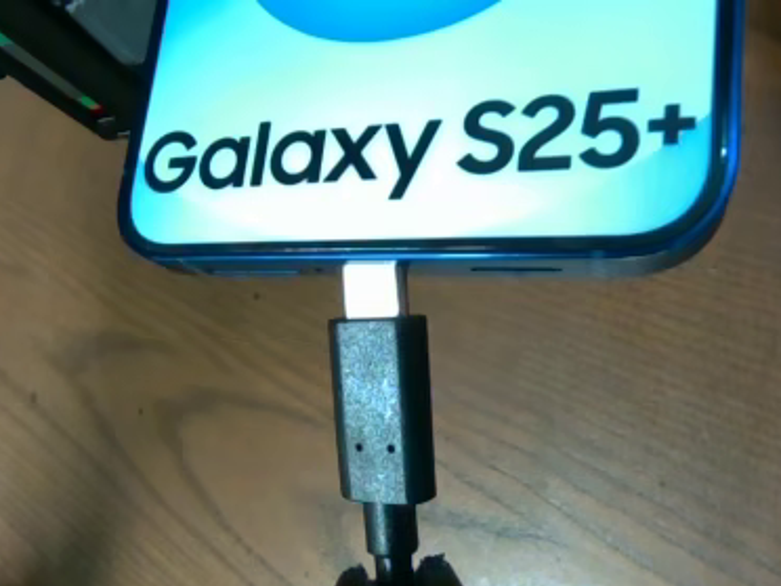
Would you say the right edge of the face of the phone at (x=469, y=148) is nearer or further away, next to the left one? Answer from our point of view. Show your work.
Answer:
Normal (right, down, forward): x=-0.28, y=-0.22, z=-0.93
Result: nearer
